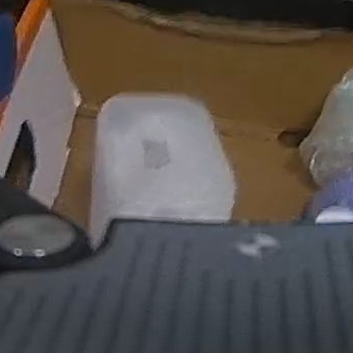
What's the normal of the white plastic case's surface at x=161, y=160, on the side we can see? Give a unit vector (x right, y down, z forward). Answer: x=0.08, y=-0.71, z=-0.70
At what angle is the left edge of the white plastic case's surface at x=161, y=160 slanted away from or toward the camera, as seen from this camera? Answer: 6° toward
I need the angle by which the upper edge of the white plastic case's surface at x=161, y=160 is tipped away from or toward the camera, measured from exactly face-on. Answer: 47° away
